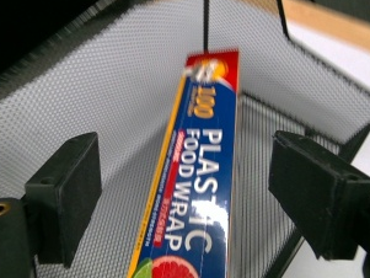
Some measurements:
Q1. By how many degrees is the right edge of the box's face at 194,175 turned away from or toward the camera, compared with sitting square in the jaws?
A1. 9 degrees toward.

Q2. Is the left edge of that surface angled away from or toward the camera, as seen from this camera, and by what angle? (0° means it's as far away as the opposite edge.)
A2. 3 degrees away.

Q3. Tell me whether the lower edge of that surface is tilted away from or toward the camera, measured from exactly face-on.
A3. Toward.

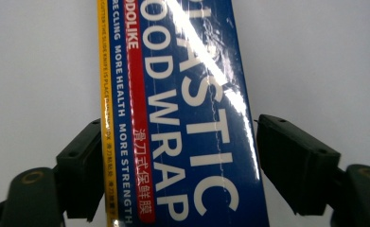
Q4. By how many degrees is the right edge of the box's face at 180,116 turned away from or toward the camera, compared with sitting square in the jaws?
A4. 2 degrees toward.

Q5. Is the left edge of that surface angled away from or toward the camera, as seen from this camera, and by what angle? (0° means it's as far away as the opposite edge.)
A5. 2 degrees toward.

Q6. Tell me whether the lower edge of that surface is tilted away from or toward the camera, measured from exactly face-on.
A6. Toward.

